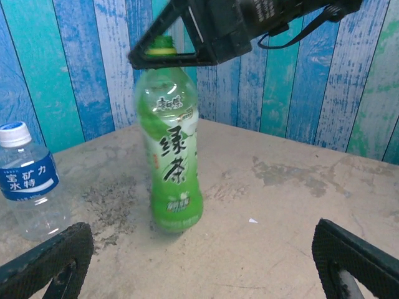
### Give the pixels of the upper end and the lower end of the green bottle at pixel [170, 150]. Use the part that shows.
[161, 68] and [180, 231]

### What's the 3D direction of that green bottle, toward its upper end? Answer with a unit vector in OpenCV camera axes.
(-0.05, -0.89, -0.45)

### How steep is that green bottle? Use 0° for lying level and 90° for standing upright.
86°.

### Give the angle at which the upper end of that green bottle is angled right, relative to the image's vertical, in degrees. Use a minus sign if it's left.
-7

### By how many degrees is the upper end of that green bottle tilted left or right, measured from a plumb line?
Left by 4°.

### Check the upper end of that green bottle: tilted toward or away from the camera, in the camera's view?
Toward.

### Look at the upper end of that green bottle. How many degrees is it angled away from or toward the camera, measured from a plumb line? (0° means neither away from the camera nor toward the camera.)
0°.

